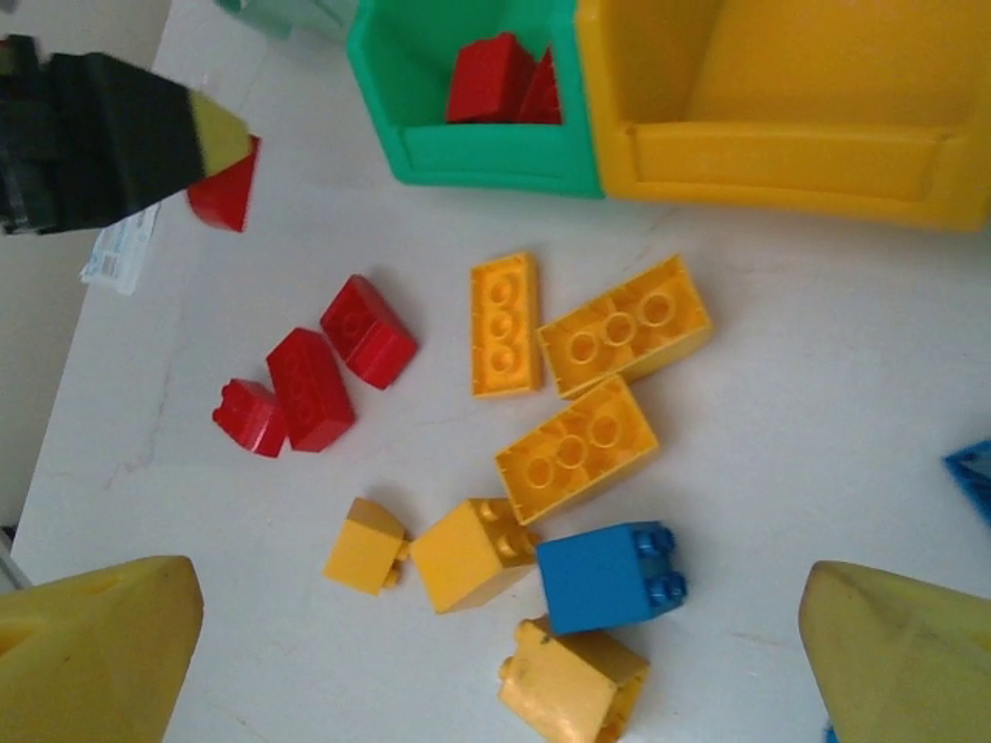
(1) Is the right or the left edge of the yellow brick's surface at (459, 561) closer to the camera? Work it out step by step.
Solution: Normal (right, down, forward): x=-0.55, y=-0.17, z=-0.82
Result: The right edge.
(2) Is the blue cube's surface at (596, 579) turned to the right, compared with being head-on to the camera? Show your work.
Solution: Normal (right, down, forward): x=-0.55, y=-0.18, z=-0.81
Result: No.
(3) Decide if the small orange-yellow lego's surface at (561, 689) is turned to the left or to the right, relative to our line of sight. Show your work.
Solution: Normal (right, down, forward): x=-0.55, y=-0.19, z=-0.81
Result: To the left.
